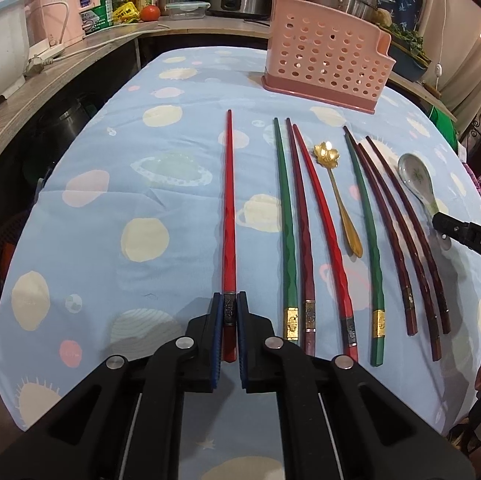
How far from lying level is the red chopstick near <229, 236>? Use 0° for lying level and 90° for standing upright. 2°.
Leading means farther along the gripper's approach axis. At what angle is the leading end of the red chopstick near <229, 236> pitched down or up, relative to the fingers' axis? Up by 45°.
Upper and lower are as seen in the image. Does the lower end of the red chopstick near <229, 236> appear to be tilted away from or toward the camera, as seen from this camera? Toward.
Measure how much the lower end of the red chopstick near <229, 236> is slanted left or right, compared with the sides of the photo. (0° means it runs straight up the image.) 0°.
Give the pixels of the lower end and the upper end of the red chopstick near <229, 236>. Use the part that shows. <229, 362> and <229, 109>
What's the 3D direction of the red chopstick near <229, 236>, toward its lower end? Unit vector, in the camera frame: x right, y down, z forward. [0.02, 0.87, -0.48]
